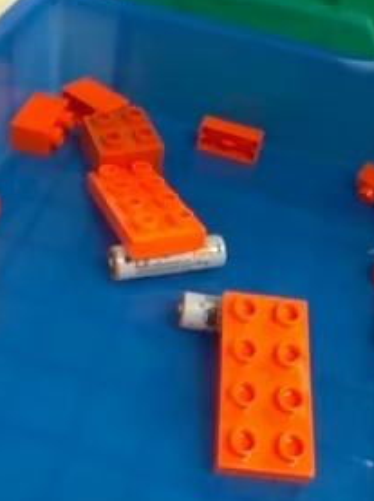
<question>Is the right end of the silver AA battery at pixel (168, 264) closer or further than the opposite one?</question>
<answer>Further</answer>
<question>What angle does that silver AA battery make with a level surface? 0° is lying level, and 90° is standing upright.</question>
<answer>2°</answer>
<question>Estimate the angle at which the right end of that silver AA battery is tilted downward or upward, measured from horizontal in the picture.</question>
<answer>Upward by 9°</answer>
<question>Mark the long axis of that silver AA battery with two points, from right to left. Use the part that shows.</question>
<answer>(226, 255) and (111, 273)</answer>
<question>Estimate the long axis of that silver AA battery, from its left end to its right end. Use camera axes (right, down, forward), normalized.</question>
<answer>x=0.93, y=-0.14, z=0.35</answer>
